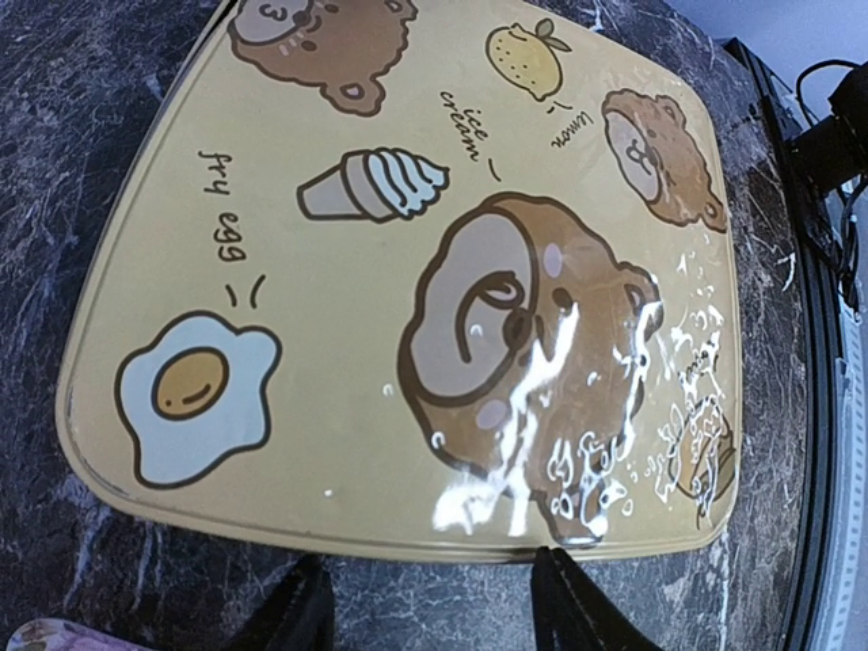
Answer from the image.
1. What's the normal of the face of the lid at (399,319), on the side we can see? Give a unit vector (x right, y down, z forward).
[0.38, -0.27, -0.89]
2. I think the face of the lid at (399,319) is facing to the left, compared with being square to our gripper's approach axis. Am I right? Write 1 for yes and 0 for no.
0
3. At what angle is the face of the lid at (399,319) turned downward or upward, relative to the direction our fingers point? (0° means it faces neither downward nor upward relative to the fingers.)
40 deg up.
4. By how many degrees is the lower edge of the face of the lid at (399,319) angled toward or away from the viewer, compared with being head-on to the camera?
17 deg toward.
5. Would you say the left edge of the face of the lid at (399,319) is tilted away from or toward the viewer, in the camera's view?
Toward.
